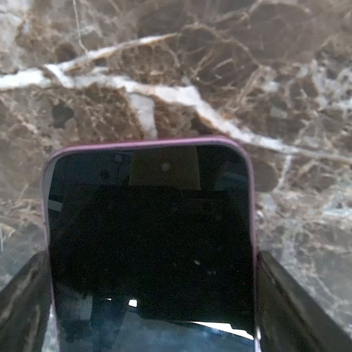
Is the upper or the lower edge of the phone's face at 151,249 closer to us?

Upper

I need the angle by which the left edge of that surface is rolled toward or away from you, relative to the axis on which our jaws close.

2 degrees away

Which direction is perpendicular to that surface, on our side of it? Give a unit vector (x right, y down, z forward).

(0.07, 0.27, -0.96)

